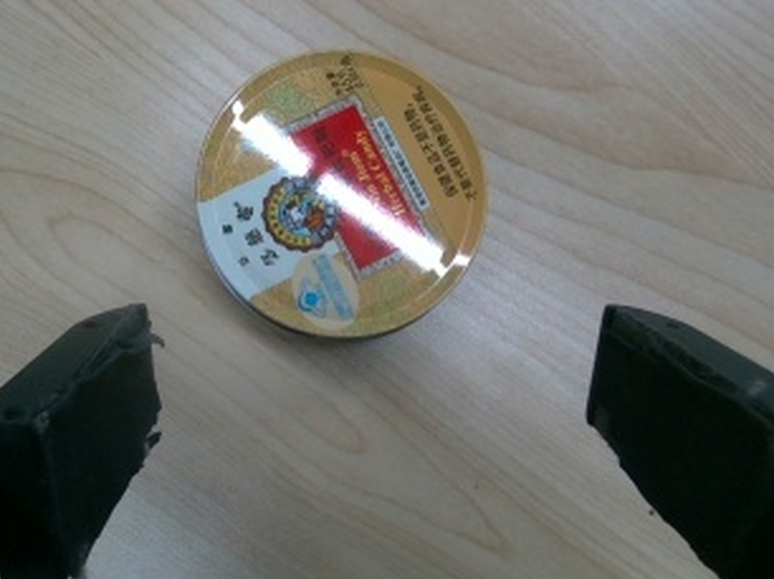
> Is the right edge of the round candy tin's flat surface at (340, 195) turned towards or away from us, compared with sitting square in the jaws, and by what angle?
4 degrees away from us
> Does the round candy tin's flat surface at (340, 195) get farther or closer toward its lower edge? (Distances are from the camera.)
Closer
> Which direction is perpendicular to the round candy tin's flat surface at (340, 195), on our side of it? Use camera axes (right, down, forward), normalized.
(0.19, -0.08, -0.98)
